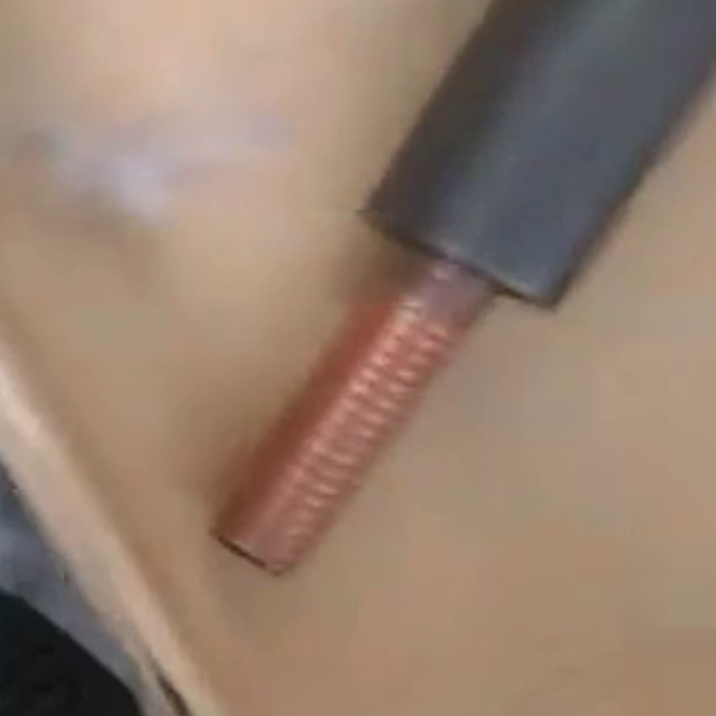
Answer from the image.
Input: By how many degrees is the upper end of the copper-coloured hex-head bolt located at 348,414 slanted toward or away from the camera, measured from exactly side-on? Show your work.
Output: Ends: upper 460,264; lower 243,556
Axis, lower to upper (right, down, forward): (0.56, -0.82, -0.13)
Result: Toward by 10°.
